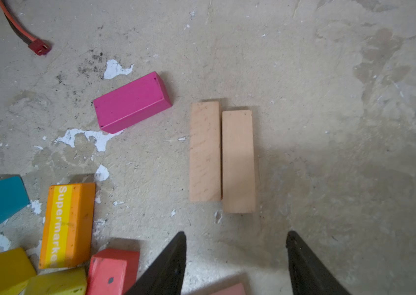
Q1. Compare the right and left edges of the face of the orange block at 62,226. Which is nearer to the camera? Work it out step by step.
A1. Normal (right, down, forward): [-0.21, -0.17, -0.96]
Result: the right edge

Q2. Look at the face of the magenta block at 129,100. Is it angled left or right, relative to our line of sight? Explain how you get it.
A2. Normal (right, down, forward): [-0.21, -0.18, -0.96]
Result: left

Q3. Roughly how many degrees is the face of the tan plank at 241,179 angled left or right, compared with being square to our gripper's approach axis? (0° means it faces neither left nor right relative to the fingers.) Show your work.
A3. Normal (right, down, forward): [-0.26, -0.22, -0.94]
Fingers: [0.13, -0.46, 0.88]
Result: 8° left

